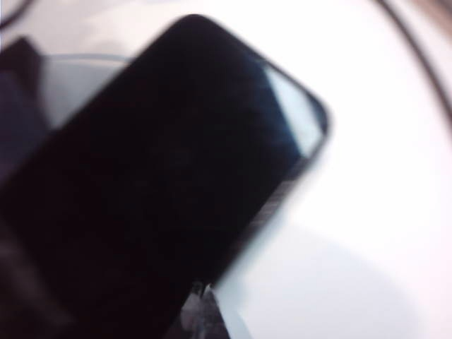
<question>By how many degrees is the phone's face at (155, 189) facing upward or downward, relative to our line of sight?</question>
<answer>Upward by 14°</answer>
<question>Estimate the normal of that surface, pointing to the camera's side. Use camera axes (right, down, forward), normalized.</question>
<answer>[-0.04, -0.30, -0.95]</answer>
